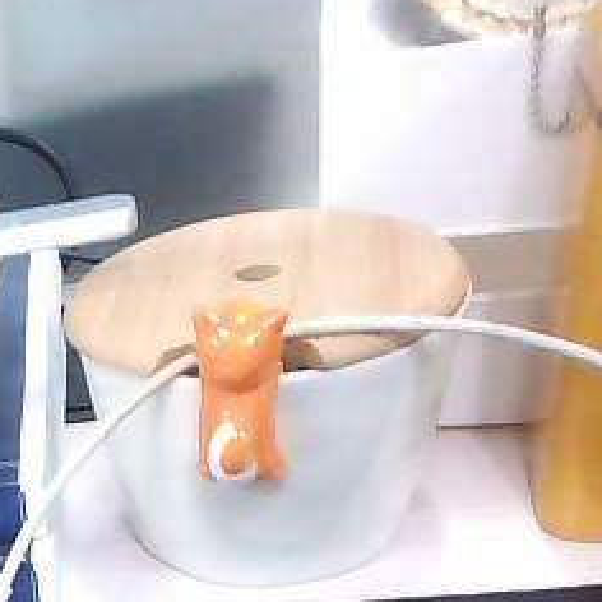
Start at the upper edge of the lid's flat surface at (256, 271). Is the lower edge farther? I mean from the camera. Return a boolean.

False

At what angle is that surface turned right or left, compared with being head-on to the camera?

Left by 3°

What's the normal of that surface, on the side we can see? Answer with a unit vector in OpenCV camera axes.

[0.00, -0.88, -0.47]

